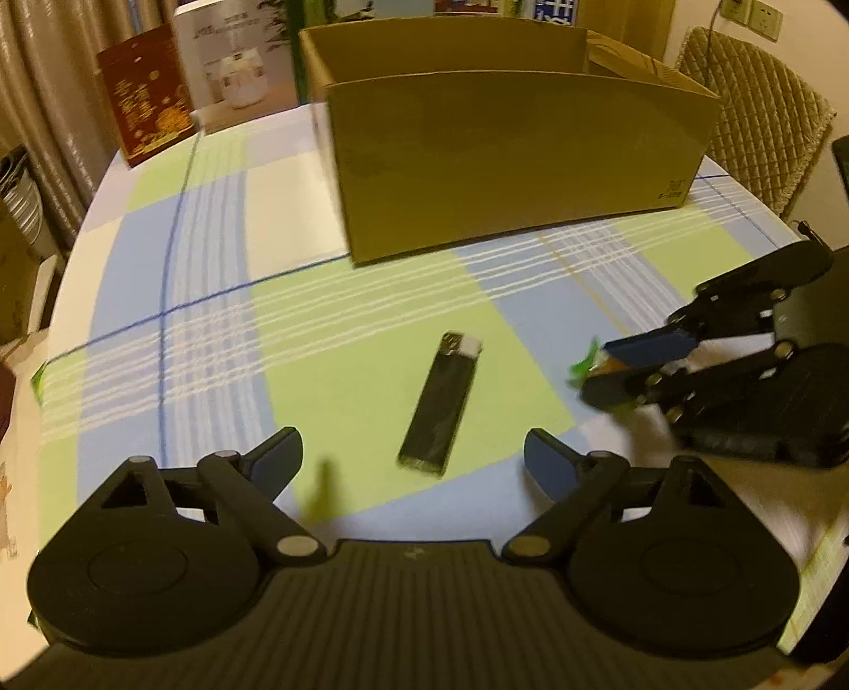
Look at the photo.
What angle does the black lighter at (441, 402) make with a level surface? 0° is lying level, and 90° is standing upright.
1°.
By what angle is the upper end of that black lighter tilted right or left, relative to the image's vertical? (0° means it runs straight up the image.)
Right by 19°.
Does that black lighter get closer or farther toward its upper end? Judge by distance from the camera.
Farther.
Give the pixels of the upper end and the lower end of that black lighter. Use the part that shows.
(464, 334) and (417, 470)
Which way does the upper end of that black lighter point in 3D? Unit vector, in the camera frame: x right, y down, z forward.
(0.31, -0.78, 0.55)
